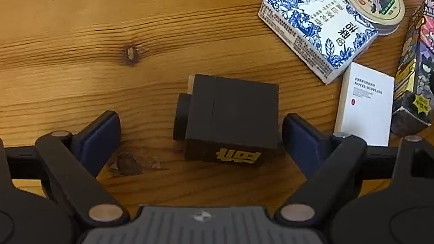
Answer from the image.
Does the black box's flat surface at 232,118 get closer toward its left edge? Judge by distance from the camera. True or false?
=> true
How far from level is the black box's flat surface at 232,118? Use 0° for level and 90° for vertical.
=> 4 degrees
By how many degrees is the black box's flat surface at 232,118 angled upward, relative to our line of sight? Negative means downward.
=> 27
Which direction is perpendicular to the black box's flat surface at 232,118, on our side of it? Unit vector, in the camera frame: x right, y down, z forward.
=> x=0.12, y=-0.43, z=-0.89
